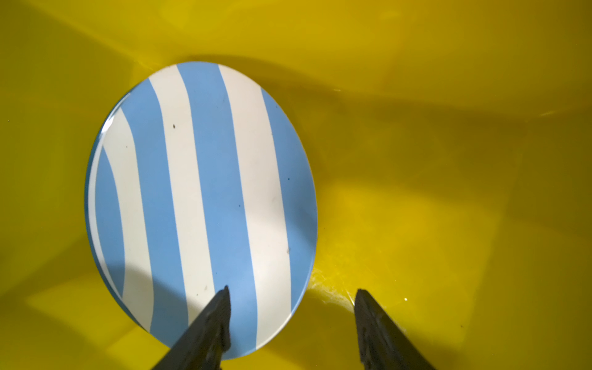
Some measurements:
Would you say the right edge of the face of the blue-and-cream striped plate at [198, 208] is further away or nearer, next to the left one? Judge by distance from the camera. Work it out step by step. Normal (right, down, forward): (-0.30, 0.08, -0.95)
Result: Nearer.
